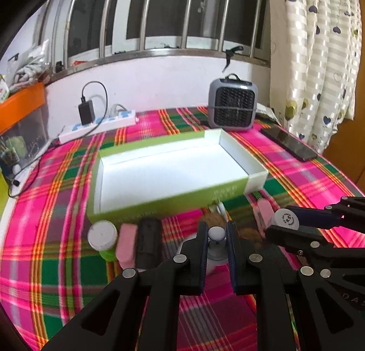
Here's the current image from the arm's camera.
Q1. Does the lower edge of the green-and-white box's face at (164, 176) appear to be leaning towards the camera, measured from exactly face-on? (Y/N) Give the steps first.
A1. Normal (right, down, forward): (-0.02, -0.76, -0.64)
Result: Y

